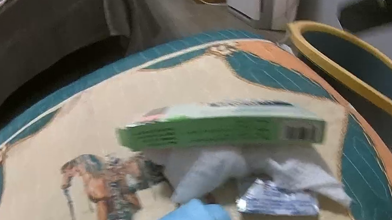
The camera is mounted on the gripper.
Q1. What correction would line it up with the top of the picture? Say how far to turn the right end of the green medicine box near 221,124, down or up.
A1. turn it 3 degrees down

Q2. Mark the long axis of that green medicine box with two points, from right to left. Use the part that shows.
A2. 326,126 and 117,136

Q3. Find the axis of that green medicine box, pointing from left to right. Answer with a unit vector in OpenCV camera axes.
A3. [1.00, -0.09, 0.04]

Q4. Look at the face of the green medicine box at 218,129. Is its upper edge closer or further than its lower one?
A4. closer

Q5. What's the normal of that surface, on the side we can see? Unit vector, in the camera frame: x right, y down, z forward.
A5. [0.03, 0.23, -0.97]

